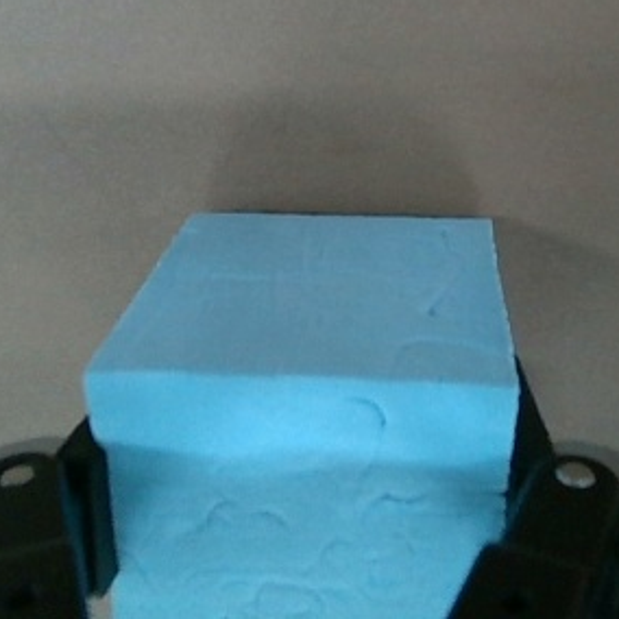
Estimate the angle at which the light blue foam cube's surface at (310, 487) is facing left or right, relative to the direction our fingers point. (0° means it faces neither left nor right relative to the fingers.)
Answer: Left by 2 degrees
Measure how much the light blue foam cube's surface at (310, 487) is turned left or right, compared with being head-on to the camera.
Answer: Left by 7 degrees
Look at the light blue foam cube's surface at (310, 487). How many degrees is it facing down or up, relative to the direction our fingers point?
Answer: Down by 6 degrees
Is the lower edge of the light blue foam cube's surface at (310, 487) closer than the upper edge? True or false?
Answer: False
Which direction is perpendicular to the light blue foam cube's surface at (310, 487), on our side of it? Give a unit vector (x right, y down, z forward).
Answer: [-0.11, 0.42, -0.90]
